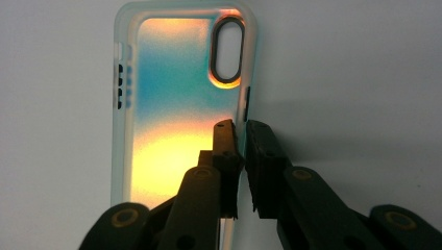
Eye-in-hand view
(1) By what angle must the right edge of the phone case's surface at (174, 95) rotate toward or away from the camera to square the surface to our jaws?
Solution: Turn it 19 deg away from the camera.
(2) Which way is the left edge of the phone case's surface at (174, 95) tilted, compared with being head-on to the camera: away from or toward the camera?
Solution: Away from the camera.
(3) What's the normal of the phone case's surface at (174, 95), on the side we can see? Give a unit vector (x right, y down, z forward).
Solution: x=-0.32, y=0.15, z=-0.93
